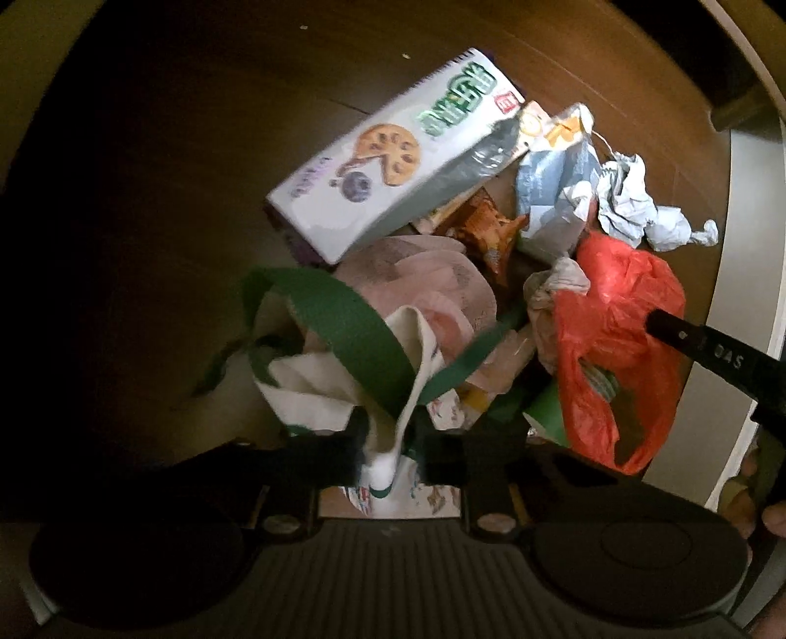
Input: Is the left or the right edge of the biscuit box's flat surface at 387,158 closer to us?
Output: The left edge
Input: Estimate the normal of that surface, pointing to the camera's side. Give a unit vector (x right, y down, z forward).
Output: x=0.16, y=0.14, z=-0.98
